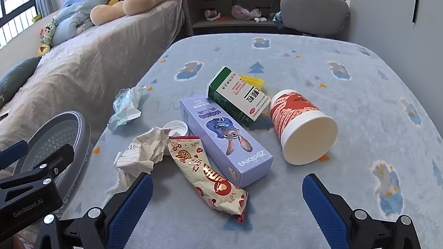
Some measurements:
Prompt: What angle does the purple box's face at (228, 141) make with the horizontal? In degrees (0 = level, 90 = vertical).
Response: 10°

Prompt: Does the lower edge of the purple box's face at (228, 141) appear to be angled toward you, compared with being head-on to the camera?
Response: Yes

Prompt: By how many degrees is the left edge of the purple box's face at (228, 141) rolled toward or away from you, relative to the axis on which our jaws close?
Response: 3° toward me

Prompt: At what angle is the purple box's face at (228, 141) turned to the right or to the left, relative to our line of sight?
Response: 5° to the right

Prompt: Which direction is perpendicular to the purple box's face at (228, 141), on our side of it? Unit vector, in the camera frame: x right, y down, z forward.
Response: [0.04, -0.77, -0.64]

